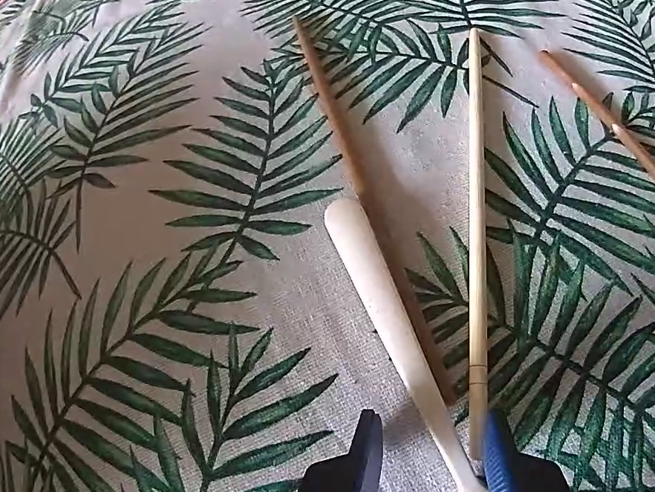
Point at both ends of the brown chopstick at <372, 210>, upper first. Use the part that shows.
<294, 17> and <453, 404>
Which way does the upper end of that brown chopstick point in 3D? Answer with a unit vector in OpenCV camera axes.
(-0.29, -0.83, 0.48)
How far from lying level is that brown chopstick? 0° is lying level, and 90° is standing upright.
2 degrees
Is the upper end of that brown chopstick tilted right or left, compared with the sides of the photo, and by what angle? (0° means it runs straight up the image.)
22 degrees left
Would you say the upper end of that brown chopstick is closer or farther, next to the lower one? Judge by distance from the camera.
Farther
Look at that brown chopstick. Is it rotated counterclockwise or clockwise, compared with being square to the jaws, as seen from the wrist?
Counterclockwise
